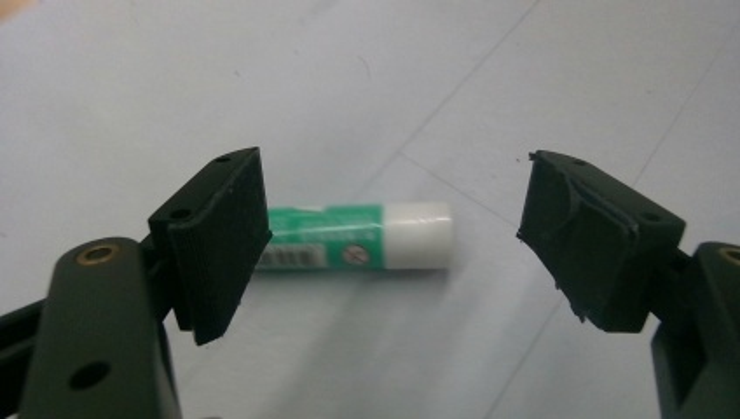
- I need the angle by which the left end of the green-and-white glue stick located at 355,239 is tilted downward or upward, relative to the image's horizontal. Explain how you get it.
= Ends: left 257,239; right 451,238
Result: 0°
